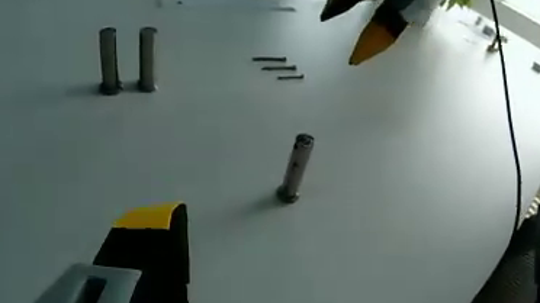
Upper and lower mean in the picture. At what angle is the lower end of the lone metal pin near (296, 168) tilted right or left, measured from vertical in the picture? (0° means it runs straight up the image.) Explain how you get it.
Ends: lower (285, 203); upper (307, 134)
Result: Left by 18 degrees
